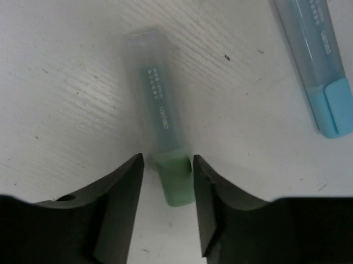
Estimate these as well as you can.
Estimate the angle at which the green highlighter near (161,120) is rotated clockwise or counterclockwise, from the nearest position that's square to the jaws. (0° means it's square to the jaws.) Counterclockwise by 17°
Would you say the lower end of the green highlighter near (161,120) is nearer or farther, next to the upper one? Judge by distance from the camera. Farther
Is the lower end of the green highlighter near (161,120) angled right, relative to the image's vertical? Yes
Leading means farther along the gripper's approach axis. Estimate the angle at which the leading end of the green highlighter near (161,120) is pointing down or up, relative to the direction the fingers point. Up by 55°
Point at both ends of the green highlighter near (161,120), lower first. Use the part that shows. (183,205) and (137,30)
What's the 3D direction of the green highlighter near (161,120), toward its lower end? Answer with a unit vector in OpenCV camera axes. [0.23, 0.94, 0.24]
